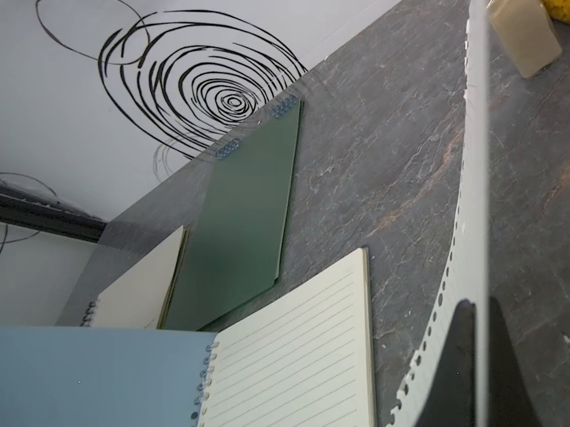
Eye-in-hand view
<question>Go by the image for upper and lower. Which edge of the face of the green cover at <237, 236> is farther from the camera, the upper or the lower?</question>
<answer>the upper edge</answer>
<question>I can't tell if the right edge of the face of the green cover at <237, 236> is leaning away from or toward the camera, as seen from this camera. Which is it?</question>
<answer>toward the camera</answer>
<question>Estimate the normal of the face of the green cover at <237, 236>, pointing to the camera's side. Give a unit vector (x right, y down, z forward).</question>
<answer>[-0.79, -0.37, -0.48]</answer>
